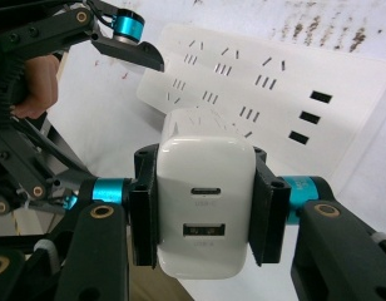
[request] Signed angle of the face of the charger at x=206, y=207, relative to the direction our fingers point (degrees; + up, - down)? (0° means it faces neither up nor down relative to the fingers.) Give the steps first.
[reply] Normal (right, down, forward): (0.07, 0.29, -0.96)
Fingers: (-0.09, -0.31, 0.95)
Result: 1
